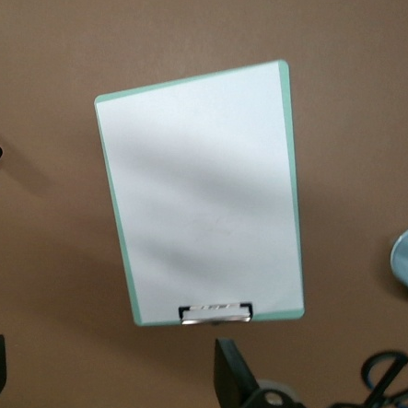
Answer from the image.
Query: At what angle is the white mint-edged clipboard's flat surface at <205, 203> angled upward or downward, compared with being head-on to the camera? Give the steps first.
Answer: Normal (right, down, forward): [-0.02, 0.21, -0.98]
Result: downward by 12°
